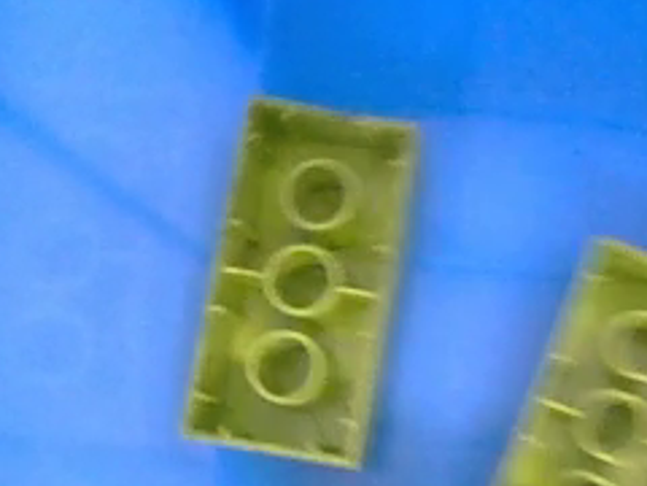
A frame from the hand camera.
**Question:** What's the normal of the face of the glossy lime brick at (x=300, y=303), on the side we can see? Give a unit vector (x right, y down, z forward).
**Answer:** [-0.17, -0.23, -0.96]

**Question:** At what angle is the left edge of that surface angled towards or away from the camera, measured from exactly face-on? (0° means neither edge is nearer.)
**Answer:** 11° away from the camera

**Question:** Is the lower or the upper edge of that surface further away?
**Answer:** The upper edge

